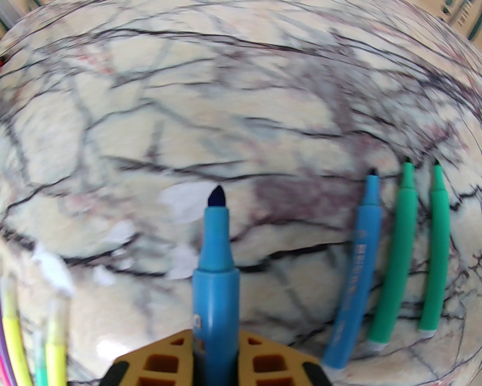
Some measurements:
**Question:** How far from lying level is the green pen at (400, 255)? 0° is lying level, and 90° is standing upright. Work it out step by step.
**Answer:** Ends: upper (407, 157); lower (374, 350)
Axis, lower to upper (right, down, forward): [0.27, -0.92, 0.27]
Up: [-0.04, -0.27, -0.96]
Result: 1 degree.

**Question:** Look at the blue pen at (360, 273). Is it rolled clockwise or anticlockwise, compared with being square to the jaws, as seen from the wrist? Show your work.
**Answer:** Ends: upper (372, 169); lower (330, 371)
Axis, lower to upper (right, down, forward): [0.23, -0.94, 0.27]
Fingers: [-0.08, -0.45, 0.89]
Result: Clockwise.

